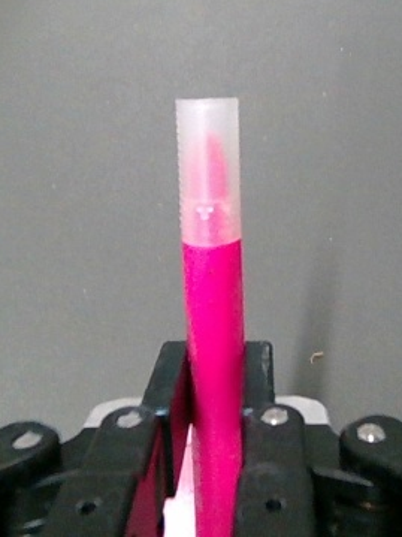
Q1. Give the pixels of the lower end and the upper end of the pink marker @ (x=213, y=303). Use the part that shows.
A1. (x=223, y=536) and (x=204, y=100)

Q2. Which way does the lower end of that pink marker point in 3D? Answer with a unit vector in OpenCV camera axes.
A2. [0.05, 0.98, 0.18]

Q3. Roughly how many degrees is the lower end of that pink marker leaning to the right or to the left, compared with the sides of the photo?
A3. 2 deg to the right.

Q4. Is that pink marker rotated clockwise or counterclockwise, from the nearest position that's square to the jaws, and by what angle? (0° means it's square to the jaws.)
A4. 1 deg counterclockwise.

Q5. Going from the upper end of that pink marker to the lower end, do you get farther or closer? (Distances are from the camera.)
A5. Farther.

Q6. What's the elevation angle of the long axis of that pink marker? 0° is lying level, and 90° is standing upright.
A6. 38 deg.

